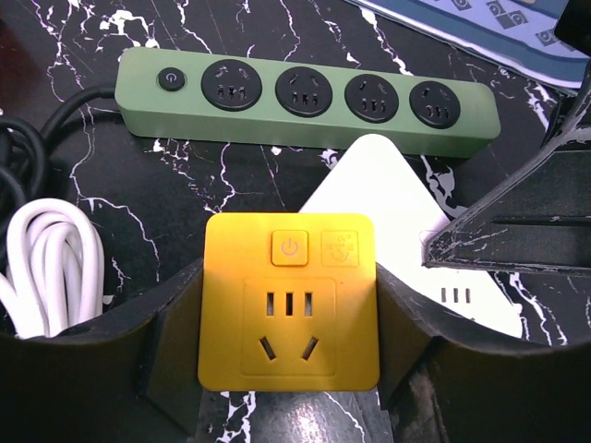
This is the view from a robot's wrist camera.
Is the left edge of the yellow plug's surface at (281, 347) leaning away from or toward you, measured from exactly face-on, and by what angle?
2 degrees away.
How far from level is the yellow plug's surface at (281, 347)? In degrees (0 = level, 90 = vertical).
14 degrees.
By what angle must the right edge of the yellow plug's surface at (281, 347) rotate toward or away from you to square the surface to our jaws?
0 degrees.
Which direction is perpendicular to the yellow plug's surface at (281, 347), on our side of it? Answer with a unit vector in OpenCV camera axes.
[0.00, -0.13, -0.99]
